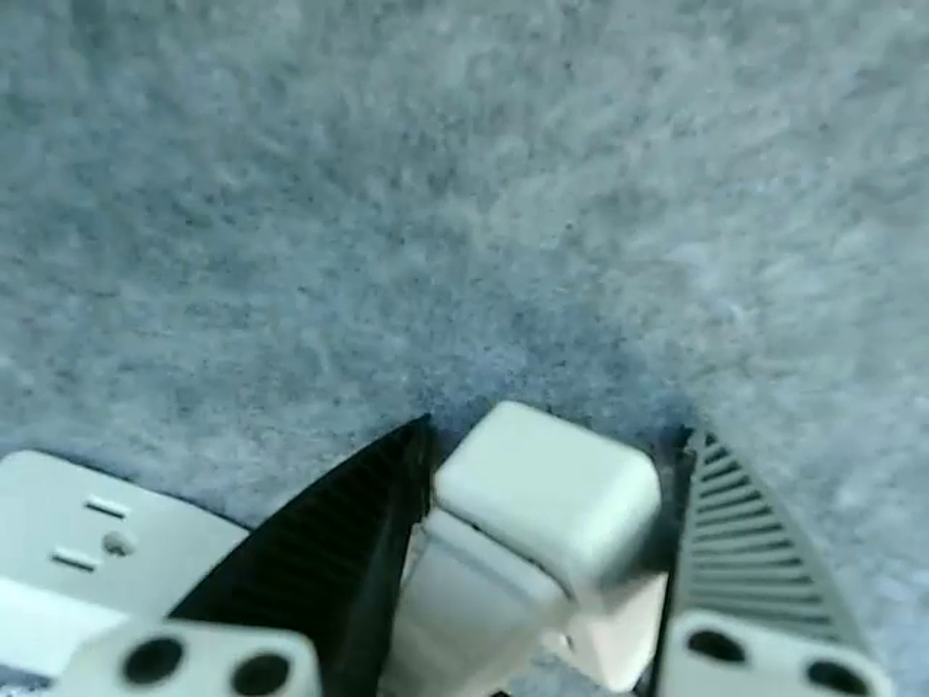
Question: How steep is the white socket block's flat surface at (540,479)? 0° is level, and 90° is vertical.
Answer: 69 degrees

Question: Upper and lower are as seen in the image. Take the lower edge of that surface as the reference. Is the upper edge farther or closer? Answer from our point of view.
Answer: Farther

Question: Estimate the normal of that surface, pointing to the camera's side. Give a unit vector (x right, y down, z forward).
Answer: (-0.21, -0.61, -0.77)

